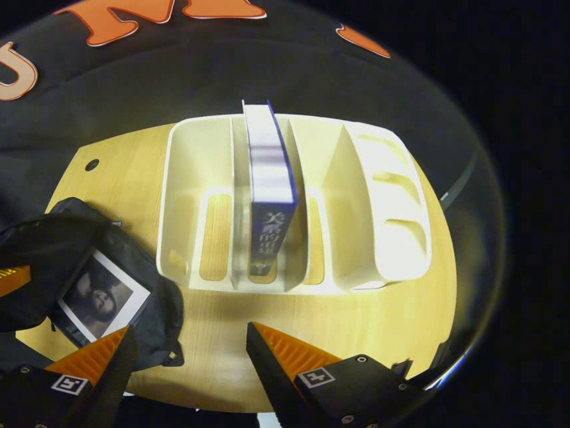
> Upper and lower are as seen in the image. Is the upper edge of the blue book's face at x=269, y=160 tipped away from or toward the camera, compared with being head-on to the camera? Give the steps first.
Normal (right, down, forward): (0.11, -0.52, -0.85)
Result: away
